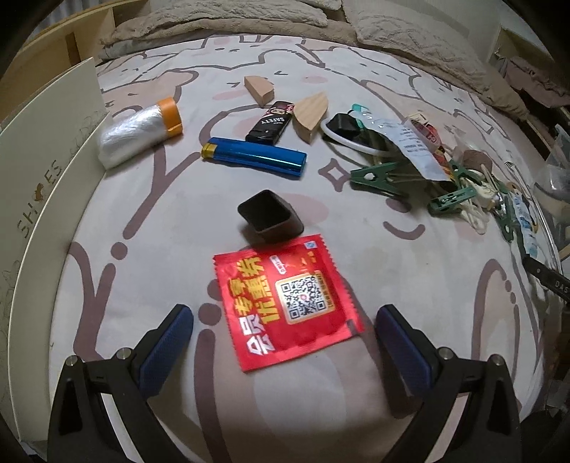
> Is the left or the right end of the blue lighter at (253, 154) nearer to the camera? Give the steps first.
Ends: right (304, 166); left (202, 146)
Axis, left to right (right, down, forward): [0.96, 0.27, -0.07]
Result: right
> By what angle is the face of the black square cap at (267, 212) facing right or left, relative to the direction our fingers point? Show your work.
Normal (right, down, forward): [-0.22, -0.21, -0.95]
Fingers: [-0.02, -0.21, 0.98]
Result: left by 16 degrees
